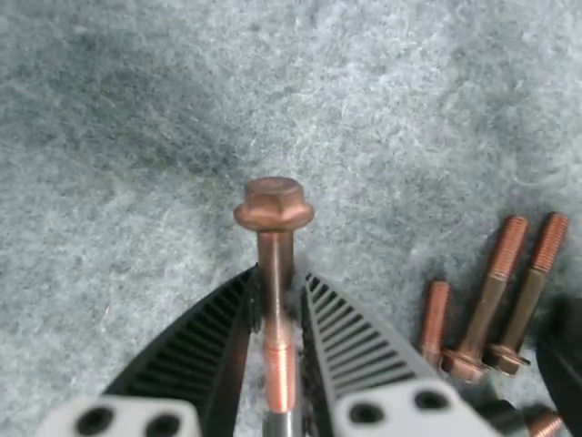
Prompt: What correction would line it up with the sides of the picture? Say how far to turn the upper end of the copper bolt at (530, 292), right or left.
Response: Turn it 20 deg left

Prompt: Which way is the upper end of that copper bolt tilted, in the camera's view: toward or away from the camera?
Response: Away

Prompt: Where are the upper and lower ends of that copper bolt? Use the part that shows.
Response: (559, 213) and (501, 371)

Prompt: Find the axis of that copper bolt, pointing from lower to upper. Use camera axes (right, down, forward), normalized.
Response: (0.41, -0.90, 0.12)

